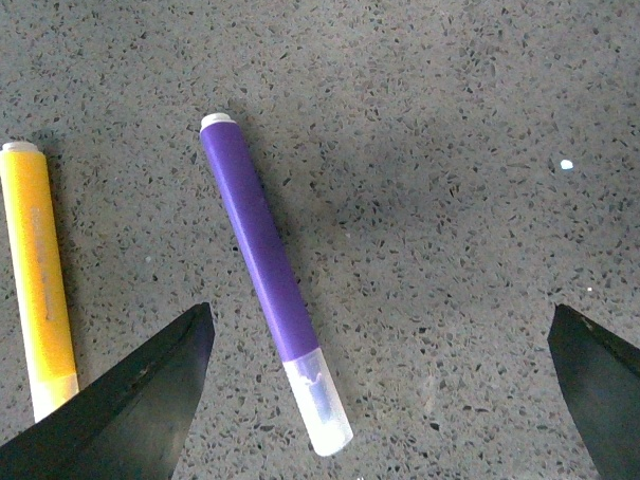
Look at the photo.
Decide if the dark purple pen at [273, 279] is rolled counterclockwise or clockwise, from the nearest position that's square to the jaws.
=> CCW
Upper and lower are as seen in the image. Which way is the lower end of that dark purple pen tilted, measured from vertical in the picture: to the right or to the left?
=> right
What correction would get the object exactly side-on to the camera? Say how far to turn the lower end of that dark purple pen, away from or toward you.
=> turn it 3° away from me
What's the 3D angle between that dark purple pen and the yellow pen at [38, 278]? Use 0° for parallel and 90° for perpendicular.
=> 9°
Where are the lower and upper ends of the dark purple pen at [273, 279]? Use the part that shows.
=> [338, 451] and [211, 114]
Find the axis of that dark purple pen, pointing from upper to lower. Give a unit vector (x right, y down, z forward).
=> [0.36, 0.93, -0.09]
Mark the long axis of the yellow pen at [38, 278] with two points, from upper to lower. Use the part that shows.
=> [19, 142] and [57, 415]
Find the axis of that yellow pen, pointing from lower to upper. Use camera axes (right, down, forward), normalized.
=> [-0.21, -0.97, 0.09]
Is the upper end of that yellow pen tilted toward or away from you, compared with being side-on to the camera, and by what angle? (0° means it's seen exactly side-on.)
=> 7° away
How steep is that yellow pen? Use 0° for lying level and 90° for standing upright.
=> 1°
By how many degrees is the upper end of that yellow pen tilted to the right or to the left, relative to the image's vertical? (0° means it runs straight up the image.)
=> 8° left
